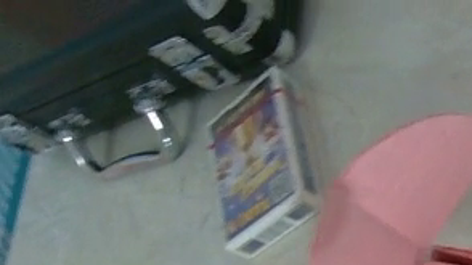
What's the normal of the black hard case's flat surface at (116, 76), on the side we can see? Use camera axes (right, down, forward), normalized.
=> x=-0.28, y=0.81, z=-0.52
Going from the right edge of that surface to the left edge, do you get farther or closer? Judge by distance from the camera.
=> Farther.
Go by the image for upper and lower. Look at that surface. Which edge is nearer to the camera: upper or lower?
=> The upper edge.
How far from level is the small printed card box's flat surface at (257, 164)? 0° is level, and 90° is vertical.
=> 1 degree.
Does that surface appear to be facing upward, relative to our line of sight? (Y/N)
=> Y
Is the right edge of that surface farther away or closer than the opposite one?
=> Closer.
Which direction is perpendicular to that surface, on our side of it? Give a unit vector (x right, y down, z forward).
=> x=-0.76, y=-0.40, z=-0.51
